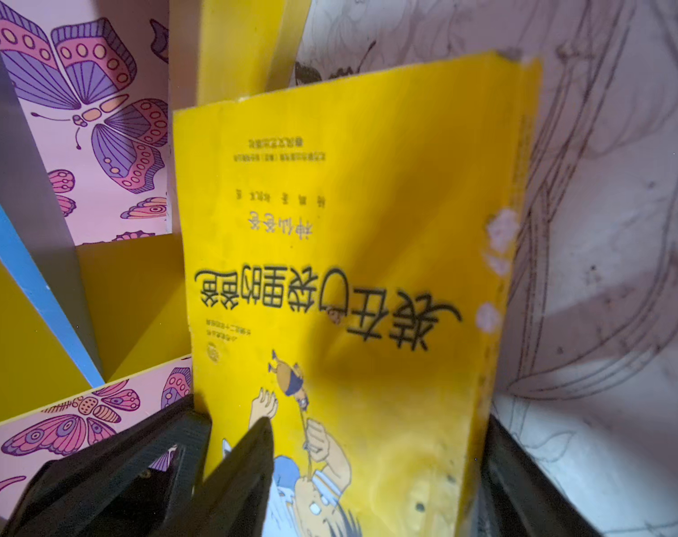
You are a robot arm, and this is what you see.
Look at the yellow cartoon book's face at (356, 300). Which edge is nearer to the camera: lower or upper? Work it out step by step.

Normal (right, down, forward): (-0.62, 0.18, -0.76)
Result: the upper edge

